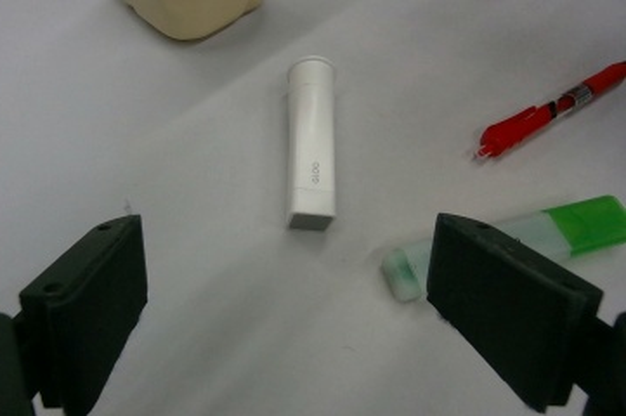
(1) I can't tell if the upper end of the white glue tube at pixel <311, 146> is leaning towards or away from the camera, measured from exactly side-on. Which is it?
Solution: Away
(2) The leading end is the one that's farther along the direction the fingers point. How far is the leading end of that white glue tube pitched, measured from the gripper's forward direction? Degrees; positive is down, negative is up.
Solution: -46
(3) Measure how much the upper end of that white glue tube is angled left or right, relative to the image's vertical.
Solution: Left by 1 deg
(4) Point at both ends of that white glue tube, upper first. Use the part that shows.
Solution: <309, 57> and <313, 229>
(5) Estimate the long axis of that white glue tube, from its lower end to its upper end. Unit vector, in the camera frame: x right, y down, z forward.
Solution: x=-0.02, y=-0.90, z=0.44
